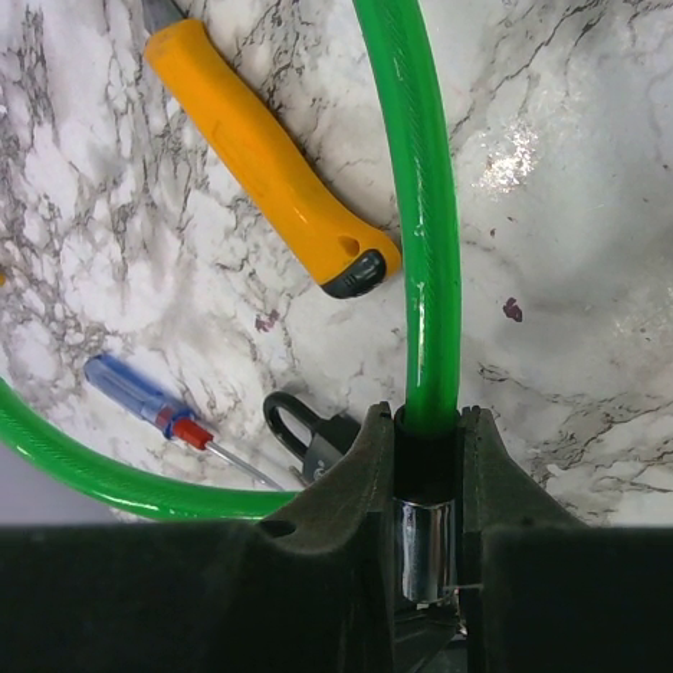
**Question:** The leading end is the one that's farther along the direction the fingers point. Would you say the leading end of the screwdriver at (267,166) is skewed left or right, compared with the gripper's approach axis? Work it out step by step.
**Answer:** Ends: upper (137,4); lower (369,293)
Axis, lower to upper (right, down, forward): (-0.61, -0.78, 0.14)
Fingers: (0.14, -0.75, 0.65)
Result: left

